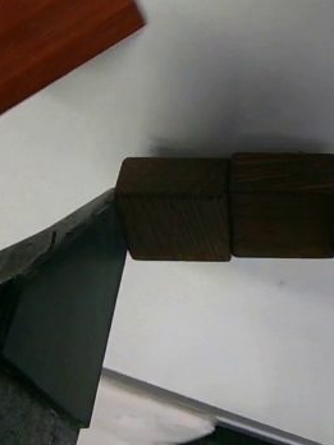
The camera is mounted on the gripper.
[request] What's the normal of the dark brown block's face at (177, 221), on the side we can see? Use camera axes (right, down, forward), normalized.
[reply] [-0.16, 0.73, -0.66]
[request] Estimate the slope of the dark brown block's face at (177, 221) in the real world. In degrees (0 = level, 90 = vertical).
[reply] 7 degrees.
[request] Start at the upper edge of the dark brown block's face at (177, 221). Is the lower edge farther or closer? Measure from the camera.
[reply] Farther.
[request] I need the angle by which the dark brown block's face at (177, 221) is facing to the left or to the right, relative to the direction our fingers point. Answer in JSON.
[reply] {"direction": "left", "degrees": 2}
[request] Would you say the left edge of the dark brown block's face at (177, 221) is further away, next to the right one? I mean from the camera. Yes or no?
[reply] Yes.
